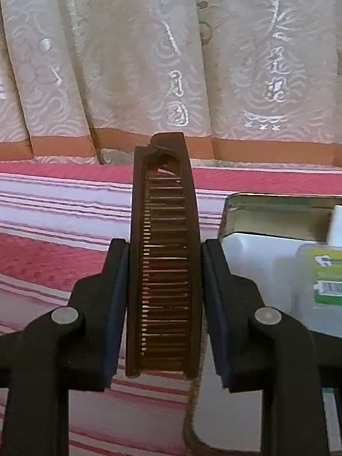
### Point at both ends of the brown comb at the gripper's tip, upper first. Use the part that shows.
<165, 132> and <165, 380>

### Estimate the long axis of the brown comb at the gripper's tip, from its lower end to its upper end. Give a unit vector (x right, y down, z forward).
x=-0.01, y=-0.87, z=0.49

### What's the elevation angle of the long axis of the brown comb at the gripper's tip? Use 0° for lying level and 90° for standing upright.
25°.

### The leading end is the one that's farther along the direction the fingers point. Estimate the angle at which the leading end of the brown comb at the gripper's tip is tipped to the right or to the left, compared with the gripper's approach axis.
0°.

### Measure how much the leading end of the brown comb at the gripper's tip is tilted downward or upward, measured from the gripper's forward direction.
35° up.

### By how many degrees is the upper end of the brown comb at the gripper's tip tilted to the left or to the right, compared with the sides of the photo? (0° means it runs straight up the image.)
0°.

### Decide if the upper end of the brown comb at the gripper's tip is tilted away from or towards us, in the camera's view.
Away.

